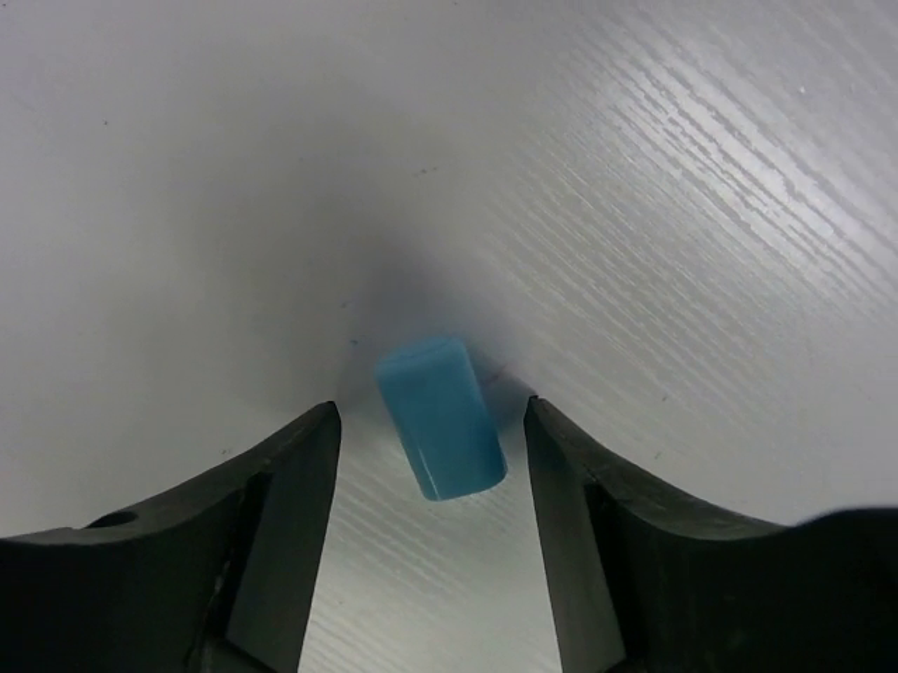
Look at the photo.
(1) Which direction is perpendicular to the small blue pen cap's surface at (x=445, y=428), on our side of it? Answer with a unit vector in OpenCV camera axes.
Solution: (-0.08, 0.26, -0.96)
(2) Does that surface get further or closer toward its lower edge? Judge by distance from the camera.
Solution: Further.
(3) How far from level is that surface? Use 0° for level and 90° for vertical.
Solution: 3 deg.
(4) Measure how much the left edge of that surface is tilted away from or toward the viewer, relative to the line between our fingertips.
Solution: Away by 4 deg.
